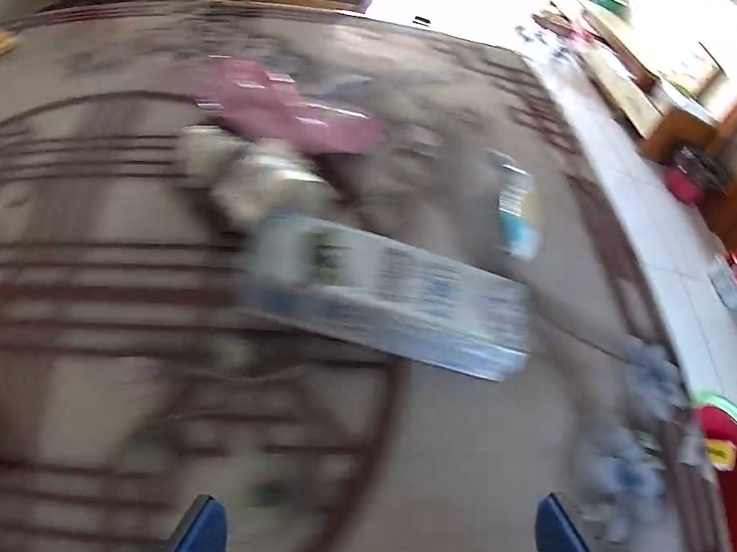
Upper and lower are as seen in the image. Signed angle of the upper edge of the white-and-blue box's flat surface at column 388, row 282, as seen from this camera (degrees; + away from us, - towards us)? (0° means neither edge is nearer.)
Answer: 36
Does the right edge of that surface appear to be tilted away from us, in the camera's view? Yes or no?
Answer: yes
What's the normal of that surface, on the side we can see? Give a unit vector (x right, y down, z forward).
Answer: [0.24, -0.58, -0.78]
